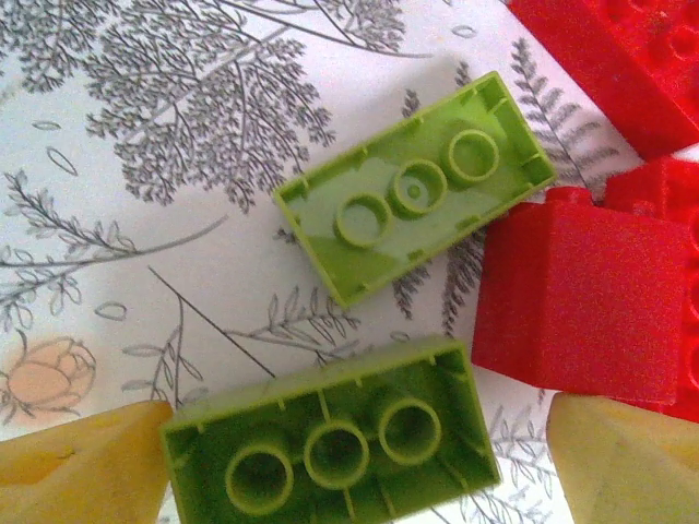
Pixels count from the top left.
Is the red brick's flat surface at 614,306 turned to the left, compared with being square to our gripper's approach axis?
Nope
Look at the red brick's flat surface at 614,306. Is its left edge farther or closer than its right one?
Closer
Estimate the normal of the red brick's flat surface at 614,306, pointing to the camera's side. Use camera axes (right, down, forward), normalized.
x=0.10, y=-0.08, z=-0.99
